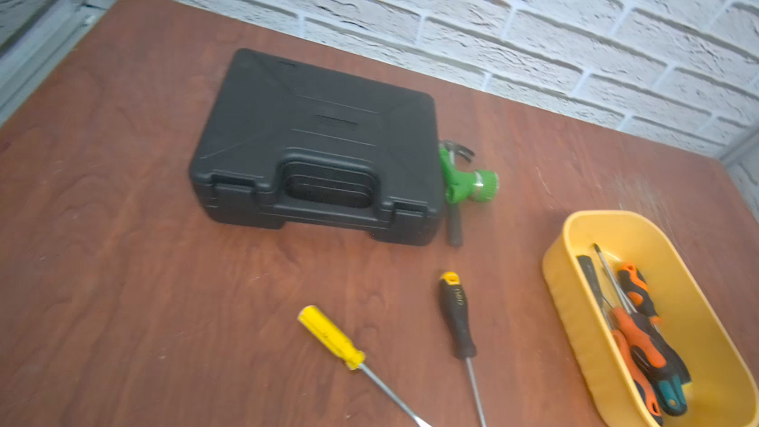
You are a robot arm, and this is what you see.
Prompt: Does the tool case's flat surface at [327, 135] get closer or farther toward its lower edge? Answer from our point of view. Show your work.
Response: Normal (right, down, forward): [0.14, -0.62, -0.77]
Result: Closer

